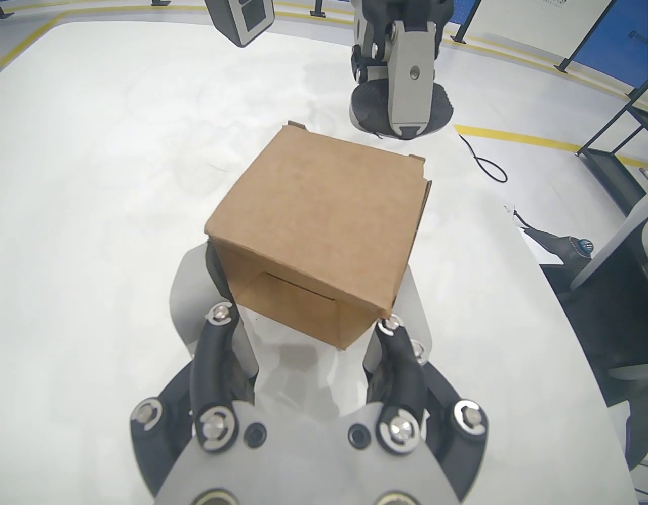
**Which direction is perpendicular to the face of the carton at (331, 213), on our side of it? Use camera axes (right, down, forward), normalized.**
(0.11, -0.50, -0.86)

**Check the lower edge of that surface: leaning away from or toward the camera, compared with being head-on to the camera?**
toward

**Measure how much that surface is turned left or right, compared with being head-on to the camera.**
10° right

